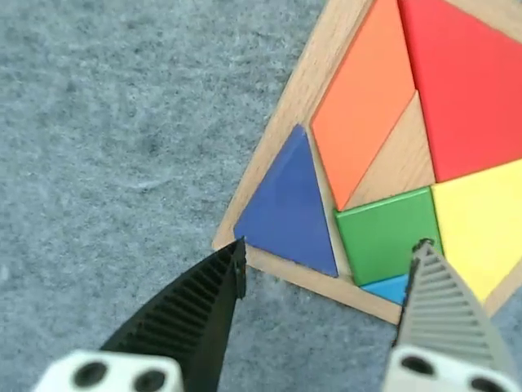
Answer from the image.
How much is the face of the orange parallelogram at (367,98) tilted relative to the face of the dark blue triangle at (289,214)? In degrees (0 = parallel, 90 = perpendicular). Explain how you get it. Normal (right, down, forward): [-0.09, 0.37, -0.93]
Other normal: [-0.01, 0.38, -0.92]
Result: 5 deg
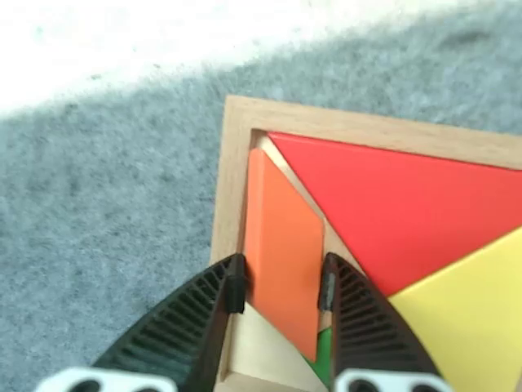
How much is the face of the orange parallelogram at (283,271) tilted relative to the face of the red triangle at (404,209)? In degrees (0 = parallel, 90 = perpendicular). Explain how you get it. Normal (right, down, forward): [0.44, 0.08, -0.90]
Other normal: [-0.27, 0.22, -0.94]
Result: 42 deg
